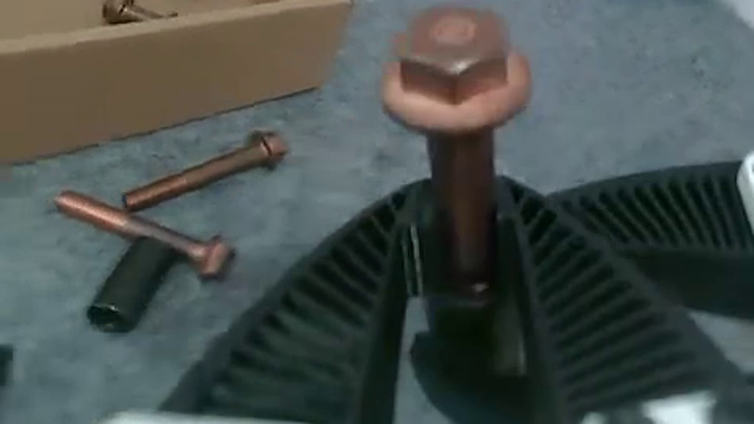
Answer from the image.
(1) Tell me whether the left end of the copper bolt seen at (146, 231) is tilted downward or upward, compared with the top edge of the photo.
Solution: Upward.
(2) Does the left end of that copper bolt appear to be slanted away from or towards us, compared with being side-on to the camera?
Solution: Away from us.
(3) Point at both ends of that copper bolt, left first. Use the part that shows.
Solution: (56, 198) and (230, 261)
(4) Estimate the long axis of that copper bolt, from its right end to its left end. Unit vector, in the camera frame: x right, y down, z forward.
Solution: [-0.93, -0.35, 0.09]
